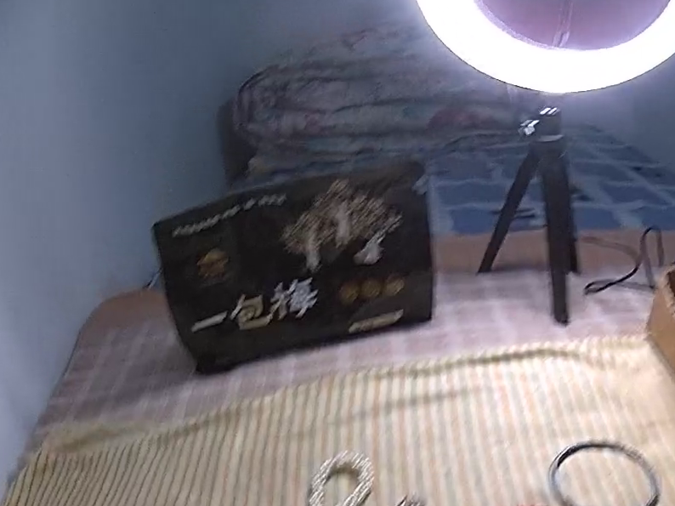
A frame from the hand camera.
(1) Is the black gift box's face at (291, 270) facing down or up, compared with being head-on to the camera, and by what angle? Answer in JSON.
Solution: {"direction": "down", "degrees": 13}
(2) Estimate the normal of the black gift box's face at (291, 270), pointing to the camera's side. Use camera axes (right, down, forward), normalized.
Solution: [0.06, 0.19, -0.98]
